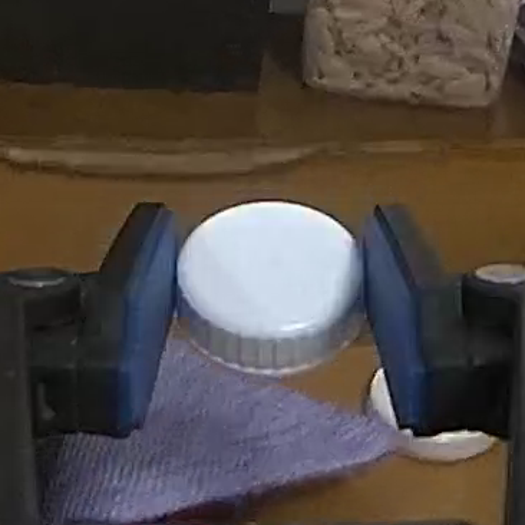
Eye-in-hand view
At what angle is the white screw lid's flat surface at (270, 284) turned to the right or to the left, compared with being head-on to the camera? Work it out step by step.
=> Normal (right, down, forward): [0.07, -0.63, -0.77]
Result: right by 6°
